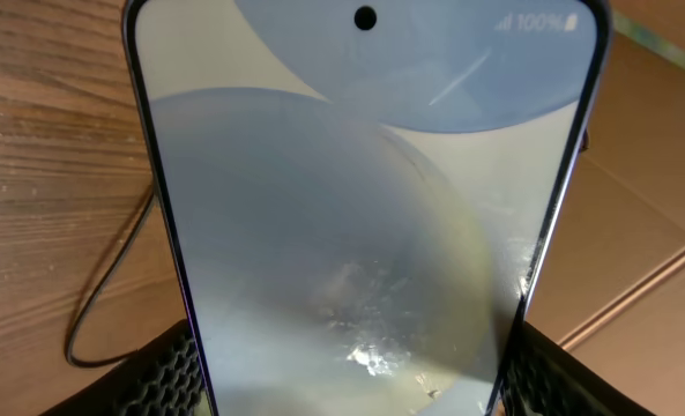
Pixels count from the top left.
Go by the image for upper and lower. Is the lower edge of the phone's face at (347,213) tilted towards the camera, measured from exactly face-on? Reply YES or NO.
NO
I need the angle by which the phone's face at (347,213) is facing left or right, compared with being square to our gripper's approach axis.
Left by 2 degrees
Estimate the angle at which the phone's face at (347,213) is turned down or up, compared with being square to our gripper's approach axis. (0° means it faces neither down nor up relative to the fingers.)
Down by 1 degree
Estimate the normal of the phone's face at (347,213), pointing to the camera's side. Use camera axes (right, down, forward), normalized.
x=-0.03, y=0.45, z=-0.89
